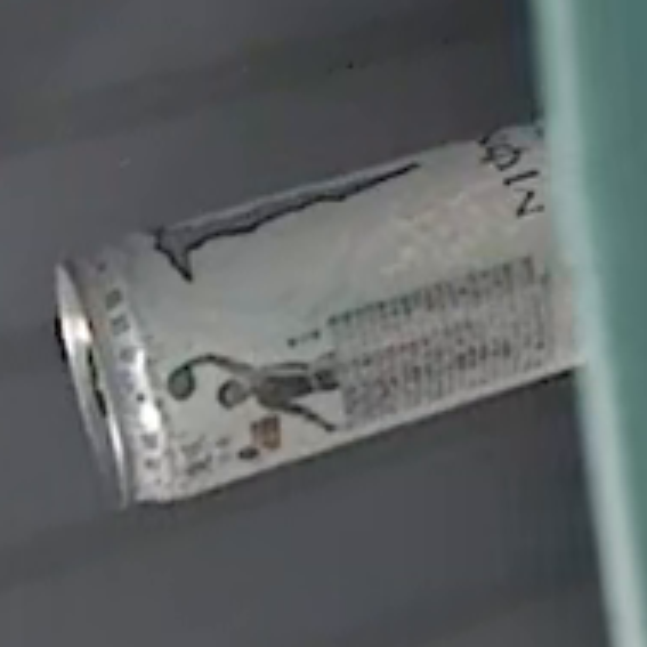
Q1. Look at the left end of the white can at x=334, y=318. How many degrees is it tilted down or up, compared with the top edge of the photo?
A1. 18 deg down

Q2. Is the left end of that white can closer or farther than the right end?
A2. closer

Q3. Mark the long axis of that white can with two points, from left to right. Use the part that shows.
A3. x=77, y=399 and x=578, y=240

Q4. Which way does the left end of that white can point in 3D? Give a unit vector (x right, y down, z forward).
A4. [-0.93, 0.27, -0.23]

